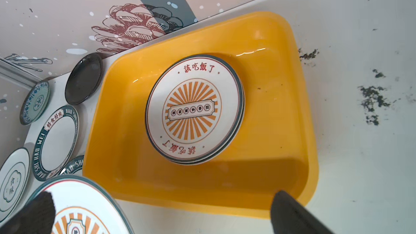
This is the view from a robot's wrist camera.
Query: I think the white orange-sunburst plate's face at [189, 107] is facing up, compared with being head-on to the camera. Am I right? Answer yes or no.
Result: Yes
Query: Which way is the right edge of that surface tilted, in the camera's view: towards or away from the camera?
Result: Towards
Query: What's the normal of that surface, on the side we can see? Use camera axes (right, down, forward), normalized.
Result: x=-0.39, y=-0.33, z=-0.86
